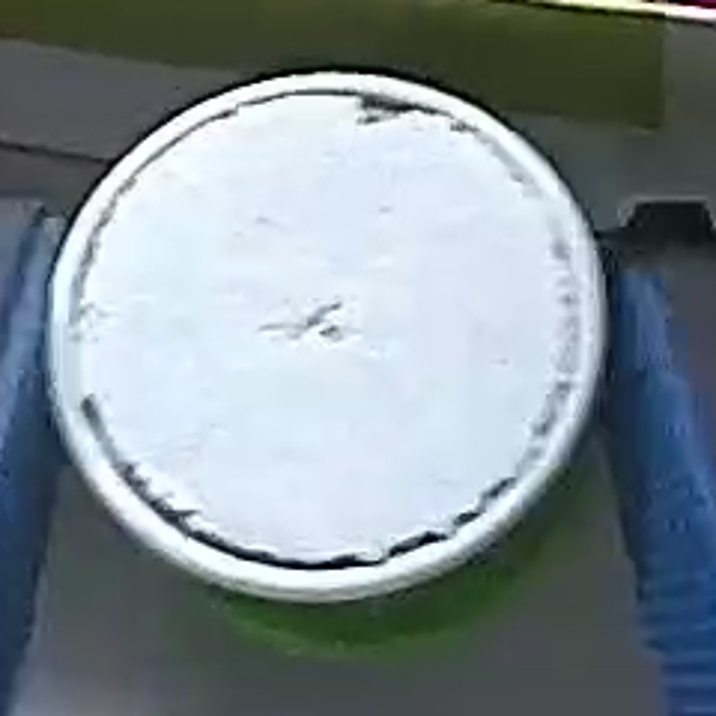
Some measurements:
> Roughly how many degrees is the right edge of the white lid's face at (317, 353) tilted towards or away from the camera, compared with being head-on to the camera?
8° towards the camera
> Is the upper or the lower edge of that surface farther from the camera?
The upper edge
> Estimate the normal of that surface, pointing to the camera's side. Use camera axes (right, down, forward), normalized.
(-0.12, -0.29, -0.95)
